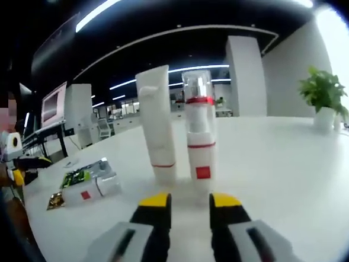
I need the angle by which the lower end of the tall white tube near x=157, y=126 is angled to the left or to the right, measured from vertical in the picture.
to the right by 7 degrees
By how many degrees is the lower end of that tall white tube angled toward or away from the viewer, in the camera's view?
away from the viewer by 7 degrees
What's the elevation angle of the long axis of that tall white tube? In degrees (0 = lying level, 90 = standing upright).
87 degrees
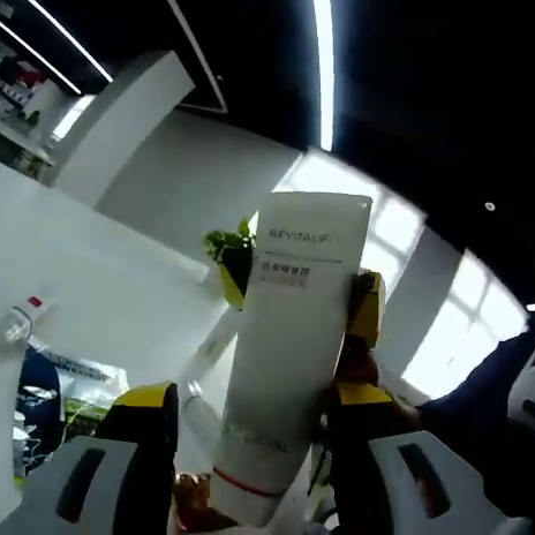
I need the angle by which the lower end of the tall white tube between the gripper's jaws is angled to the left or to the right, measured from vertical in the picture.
to the left by 14 degrees
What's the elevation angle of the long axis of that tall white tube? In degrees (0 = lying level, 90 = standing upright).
67 degrees
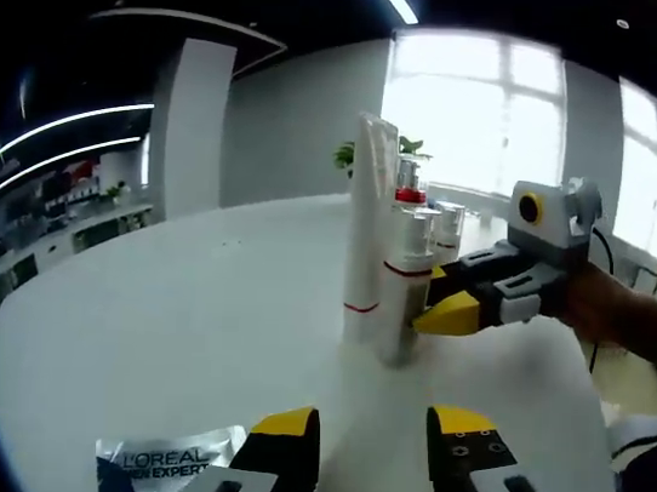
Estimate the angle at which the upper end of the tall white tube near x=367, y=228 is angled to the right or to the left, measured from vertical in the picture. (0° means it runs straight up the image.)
to the right by 6 degrees
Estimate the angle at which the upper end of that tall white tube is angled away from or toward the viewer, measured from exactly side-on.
toward the viewer by 12 degrees
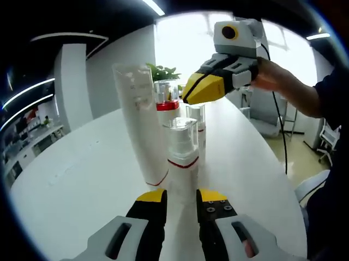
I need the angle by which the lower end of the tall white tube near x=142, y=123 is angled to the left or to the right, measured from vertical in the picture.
to the right by 12 degrees
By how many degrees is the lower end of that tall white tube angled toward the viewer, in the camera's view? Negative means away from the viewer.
-17
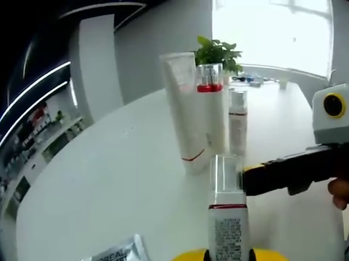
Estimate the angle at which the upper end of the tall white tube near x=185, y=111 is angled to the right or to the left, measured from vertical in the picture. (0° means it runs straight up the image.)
to the left by 11 degrees
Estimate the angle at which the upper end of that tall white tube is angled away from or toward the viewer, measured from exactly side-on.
toward the viewer by 21 degrees
